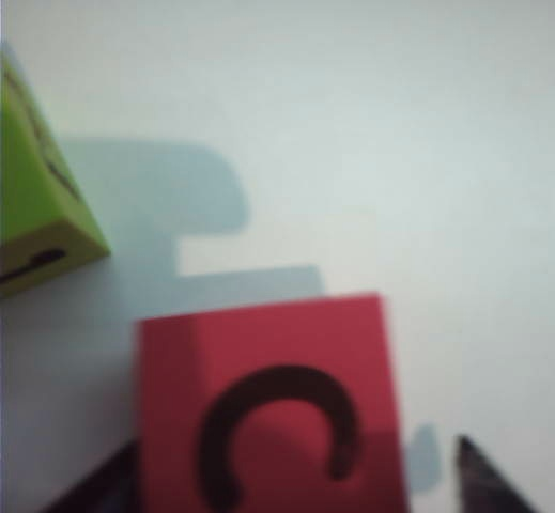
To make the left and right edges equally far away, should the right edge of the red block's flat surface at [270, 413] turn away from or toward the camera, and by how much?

turn it 1 degree away from the camera

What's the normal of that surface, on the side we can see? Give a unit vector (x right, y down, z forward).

x=-0.01, y=-0.26, z=-0.97

